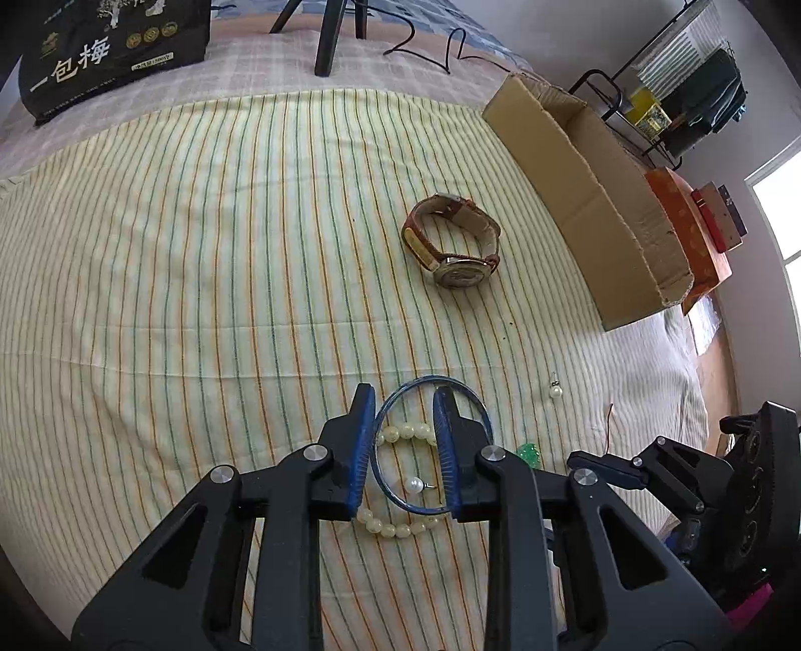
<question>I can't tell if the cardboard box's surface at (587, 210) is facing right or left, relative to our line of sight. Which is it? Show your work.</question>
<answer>Normal (right, down, forward): x=-0.89, y=0.32, z=-0.31
Result: Left</answer>
